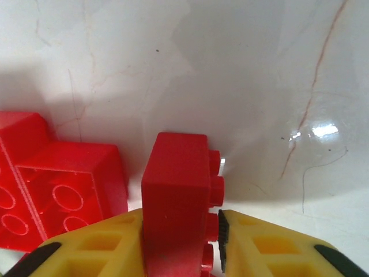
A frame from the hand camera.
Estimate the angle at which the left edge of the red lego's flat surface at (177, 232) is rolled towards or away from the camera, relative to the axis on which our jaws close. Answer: 2° away from the camera
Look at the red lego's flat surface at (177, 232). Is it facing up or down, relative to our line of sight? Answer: down
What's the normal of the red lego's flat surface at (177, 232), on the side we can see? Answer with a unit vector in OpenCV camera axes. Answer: [-0.04, 0.44, -0.90]
